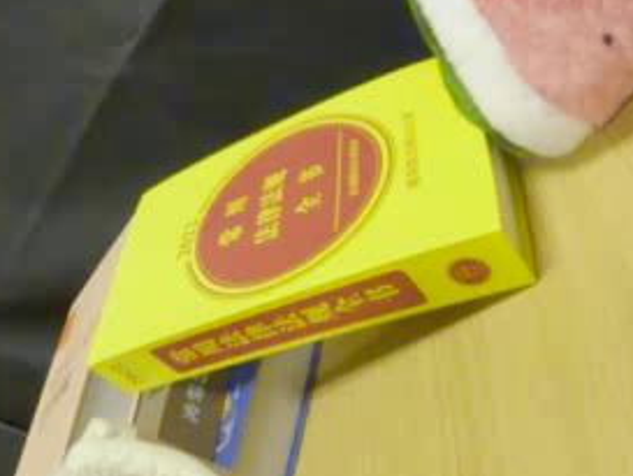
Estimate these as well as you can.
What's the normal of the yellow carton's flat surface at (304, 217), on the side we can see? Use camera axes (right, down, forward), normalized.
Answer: [-0.52, -0.61, -0.60]
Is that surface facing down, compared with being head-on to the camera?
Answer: No
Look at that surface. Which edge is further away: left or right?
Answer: The left edge
